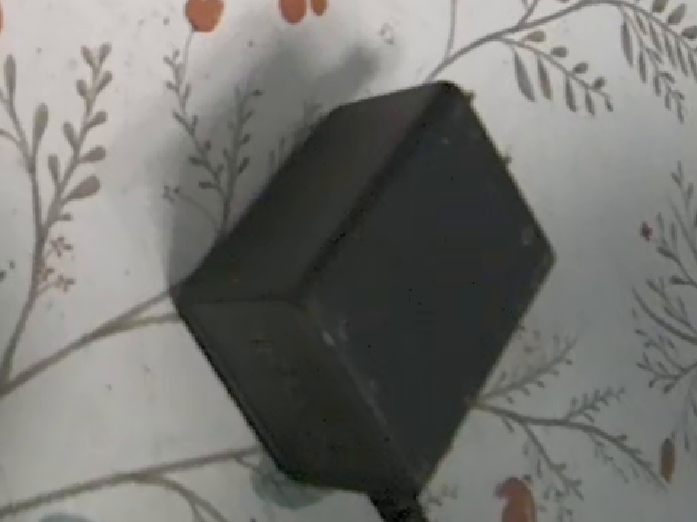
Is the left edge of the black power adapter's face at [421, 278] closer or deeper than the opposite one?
Closer
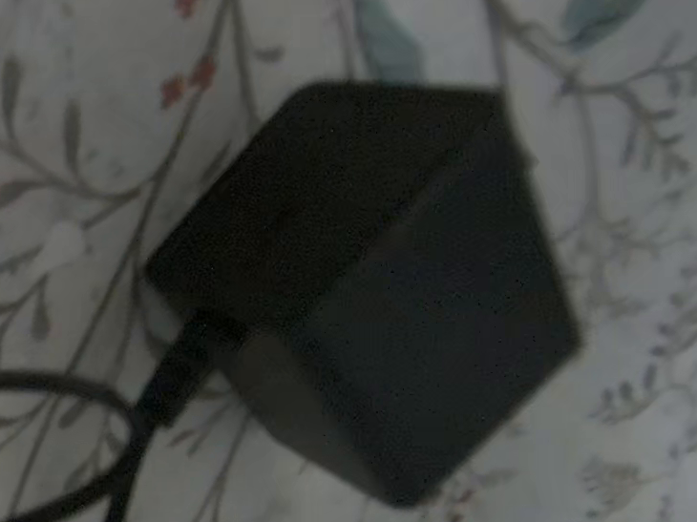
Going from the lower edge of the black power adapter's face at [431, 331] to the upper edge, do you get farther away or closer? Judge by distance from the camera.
Closer
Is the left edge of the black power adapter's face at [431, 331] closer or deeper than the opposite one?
Closer
